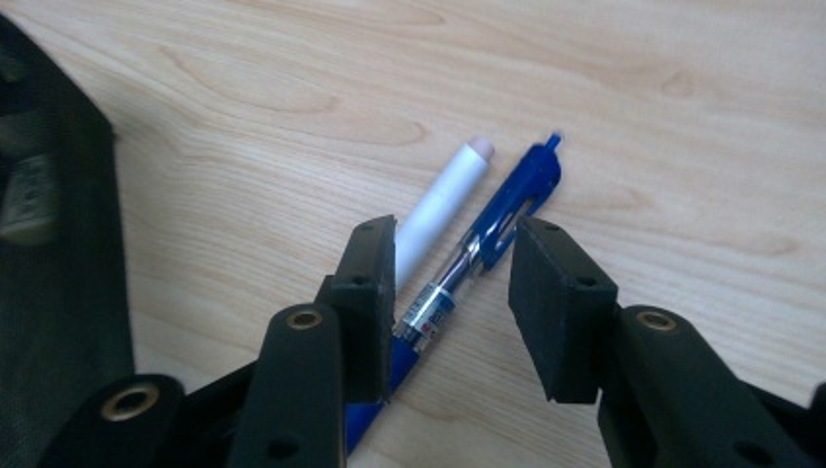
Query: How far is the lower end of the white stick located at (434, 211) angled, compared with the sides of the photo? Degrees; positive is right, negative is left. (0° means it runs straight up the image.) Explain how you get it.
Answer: Ends: lower (385, 282); upper (485, 138)
Result: -35
